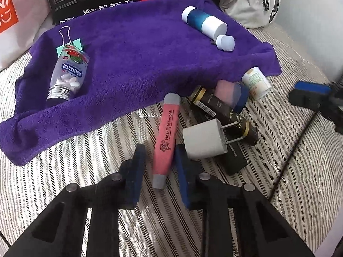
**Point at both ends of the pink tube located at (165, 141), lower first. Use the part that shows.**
(156, 188) and (173, 93)

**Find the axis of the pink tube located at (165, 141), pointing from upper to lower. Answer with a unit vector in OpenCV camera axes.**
x=-0.16, y=0.94, z=-0.31

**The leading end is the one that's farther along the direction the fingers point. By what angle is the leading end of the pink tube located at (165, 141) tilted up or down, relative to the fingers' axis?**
50 degrees up

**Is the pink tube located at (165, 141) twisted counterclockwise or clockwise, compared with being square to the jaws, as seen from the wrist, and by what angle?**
14 degrees clockwise

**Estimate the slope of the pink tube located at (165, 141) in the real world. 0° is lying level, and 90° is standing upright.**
6 degrees

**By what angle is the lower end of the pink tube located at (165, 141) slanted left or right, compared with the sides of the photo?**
10 degrees left

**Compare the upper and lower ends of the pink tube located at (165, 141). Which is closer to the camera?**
the lower end

